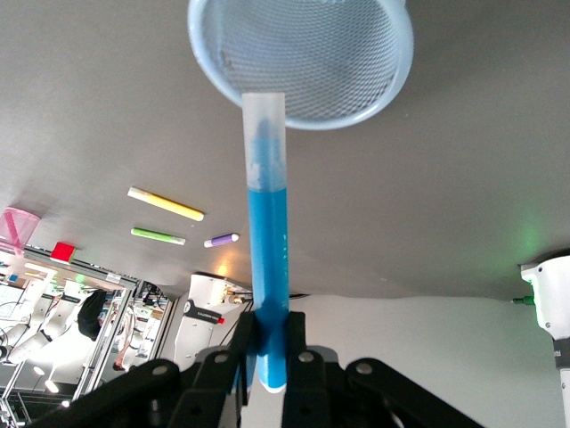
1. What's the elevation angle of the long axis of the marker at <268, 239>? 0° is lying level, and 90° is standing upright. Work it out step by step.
Ends: lower <275, 392>; upper <262, 93>
Axis, upper to lower (right, down, forward): [0.03, 0.97, 0.26]
Up: [-0.20, 0.90, -0.38]
Result: 50 degrees
